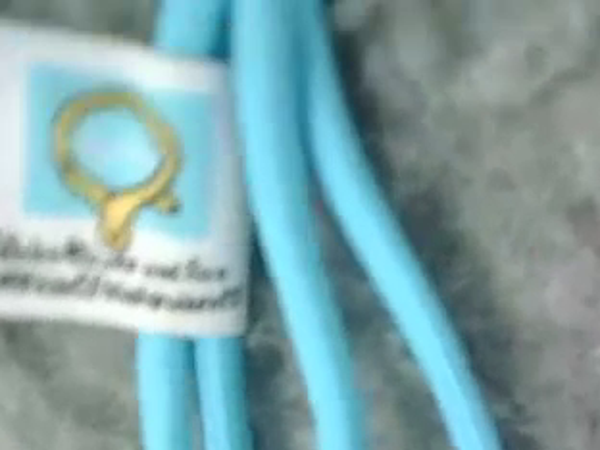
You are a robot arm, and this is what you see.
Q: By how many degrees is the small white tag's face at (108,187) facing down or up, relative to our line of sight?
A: 8 deg down
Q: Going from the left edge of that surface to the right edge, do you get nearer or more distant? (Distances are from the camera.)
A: Nearer
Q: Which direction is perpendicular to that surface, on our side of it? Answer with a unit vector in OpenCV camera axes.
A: [-0.24, 0.14, -0.96]
